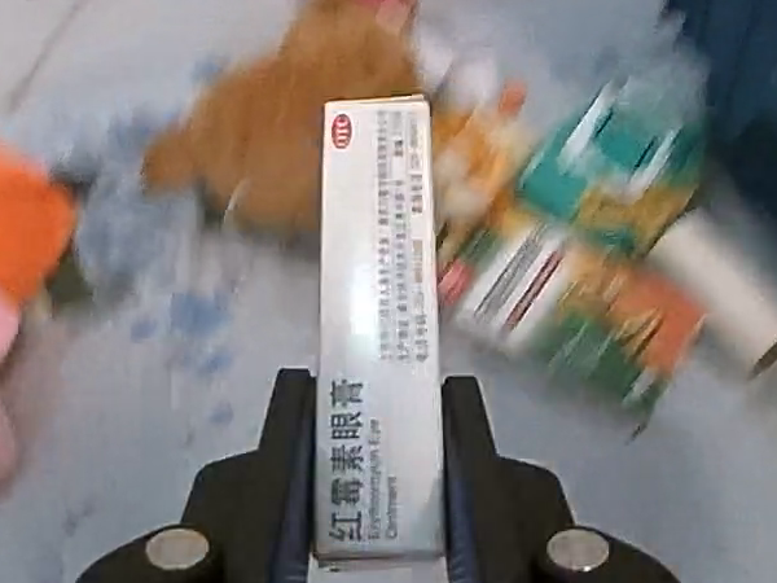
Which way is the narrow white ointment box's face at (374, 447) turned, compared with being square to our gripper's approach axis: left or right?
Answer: Left
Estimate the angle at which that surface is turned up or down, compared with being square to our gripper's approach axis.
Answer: 44° up
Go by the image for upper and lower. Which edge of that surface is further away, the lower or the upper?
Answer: Upper
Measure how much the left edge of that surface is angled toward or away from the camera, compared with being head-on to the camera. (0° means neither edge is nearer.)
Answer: 10° away
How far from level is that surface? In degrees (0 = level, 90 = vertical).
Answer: 21°
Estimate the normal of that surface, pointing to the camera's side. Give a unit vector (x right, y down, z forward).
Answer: (-0.15, -0.37, -0.92)
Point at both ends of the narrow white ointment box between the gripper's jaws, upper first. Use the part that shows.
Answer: (383, 93) and (369, 567)
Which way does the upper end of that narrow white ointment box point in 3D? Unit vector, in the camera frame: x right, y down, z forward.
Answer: (0.02, -0.91, 0.42)
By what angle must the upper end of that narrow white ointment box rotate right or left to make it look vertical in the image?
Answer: Turn it 2° left
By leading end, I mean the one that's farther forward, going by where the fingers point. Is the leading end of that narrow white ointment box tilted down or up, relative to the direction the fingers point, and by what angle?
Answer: 43° up
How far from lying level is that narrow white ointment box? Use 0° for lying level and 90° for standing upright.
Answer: 16°
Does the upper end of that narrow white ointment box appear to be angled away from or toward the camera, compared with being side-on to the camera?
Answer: Away
